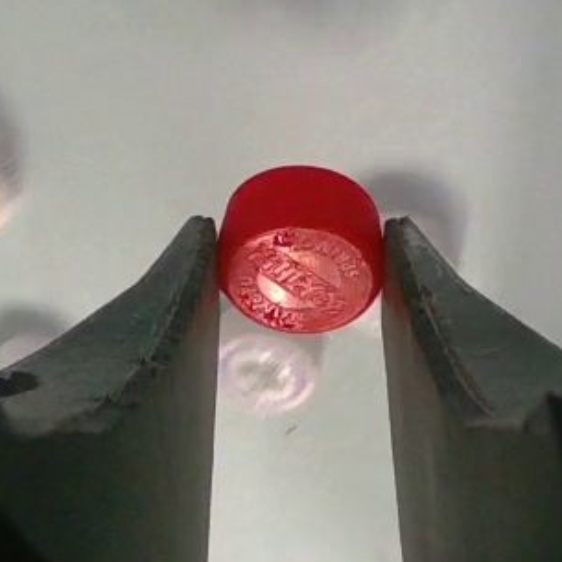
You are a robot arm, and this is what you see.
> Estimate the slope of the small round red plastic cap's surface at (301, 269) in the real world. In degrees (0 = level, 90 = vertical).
7 degrees.
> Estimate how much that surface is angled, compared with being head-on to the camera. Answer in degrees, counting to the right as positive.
1
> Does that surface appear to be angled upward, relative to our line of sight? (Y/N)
N
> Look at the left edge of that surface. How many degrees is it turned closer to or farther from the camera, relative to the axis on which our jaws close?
2 degrees closer.
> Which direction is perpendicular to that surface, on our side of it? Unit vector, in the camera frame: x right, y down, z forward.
x=-0.01, y=0.62, z=-0.78
